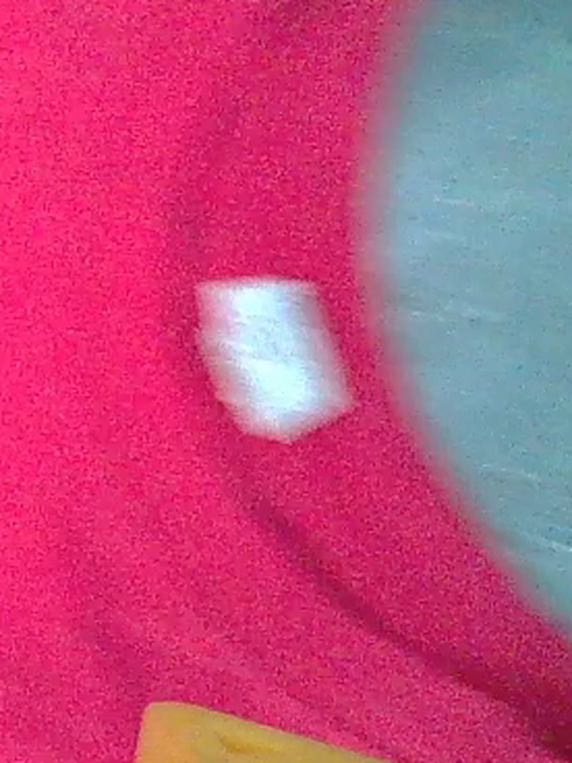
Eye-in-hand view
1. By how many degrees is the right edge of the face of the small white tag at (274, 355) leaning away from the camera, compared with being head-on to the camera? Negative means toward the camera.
-2
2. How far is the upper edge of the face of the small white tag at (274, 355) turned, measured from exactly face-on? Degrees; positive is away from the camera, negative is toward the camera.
2
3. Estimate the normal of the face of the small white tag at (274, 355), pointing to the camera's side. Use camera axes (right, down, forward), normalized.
(-0.02, 0.00, -1.00)
